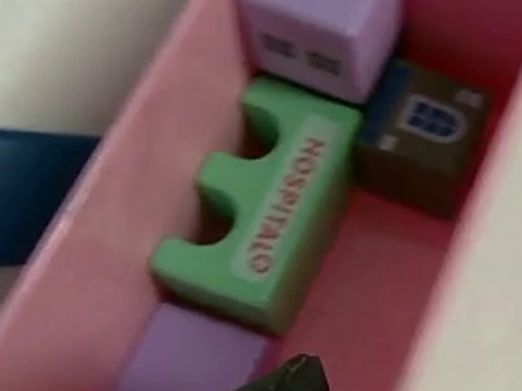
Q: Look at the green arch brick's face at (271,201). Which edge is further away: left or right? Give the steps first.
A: Normal (right, down, forward): (-0.15, -0.42, -0.89)
Result: left
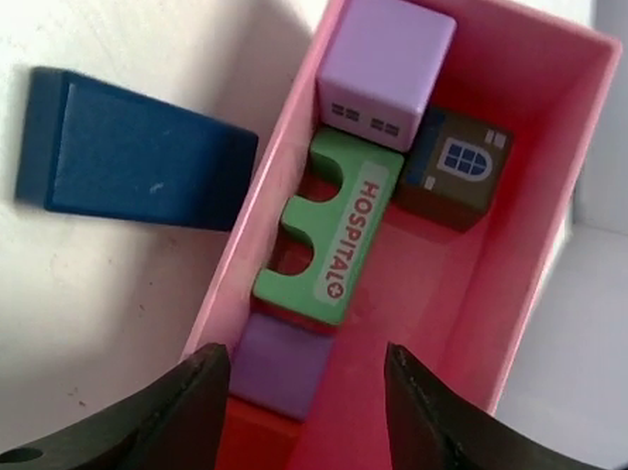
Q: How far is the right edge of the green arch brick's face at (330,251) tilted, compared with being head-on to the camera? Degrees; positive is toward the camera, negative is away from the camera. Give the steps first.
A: Normal (right, down, forward): (0.03, -0.22, -0.97)
Result: -4
